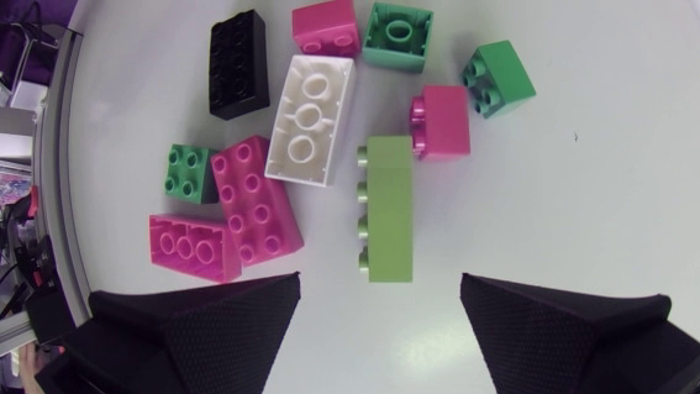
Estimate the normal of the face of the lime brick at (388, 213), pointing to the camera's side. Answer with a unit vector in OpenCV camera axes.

(-0.15, 0.02, -0.99)

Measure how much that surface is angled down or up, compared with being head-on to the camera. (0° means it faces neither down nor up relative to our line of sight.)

Down by 5°

